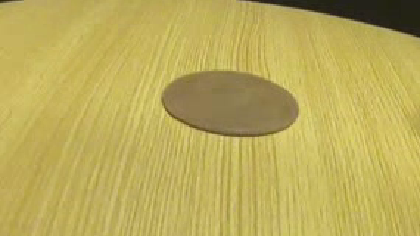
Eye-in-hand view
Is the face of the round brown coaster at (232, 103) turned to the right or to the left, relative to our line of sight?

Right.

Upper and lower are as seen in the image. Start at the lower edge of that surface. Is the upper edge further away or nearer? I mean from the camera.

Further away.

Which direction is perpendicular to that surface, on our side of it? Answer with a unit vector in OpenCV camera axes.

(0.12, -0.82, -0.56)

